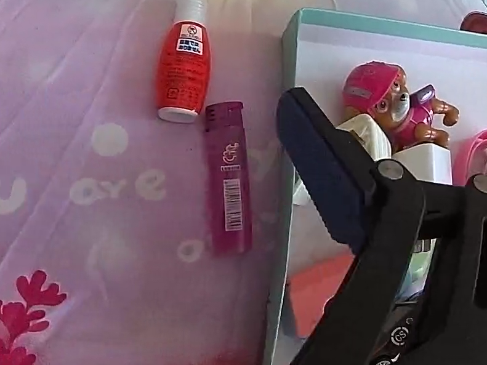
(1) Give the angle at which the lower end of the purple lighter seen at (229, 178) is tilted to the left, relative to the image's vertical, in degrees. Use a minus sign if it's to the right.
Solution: -3
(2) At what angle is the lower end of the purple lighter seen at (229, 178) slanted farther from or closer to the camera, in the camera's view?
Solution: closer by 7°
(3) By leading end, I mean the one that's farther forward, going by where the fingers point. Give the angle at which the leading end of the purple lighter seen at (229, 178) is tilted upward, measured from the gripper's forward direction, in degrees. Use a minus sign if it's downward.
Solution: 38
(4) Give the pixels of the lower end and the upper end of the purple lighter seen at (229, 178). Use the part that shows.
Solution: (231, 254) and (223, 102)
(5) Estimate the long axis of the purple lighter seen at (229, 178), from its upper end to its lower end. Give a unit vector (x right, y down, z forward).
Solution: [0.09, 0.99, -0.11]
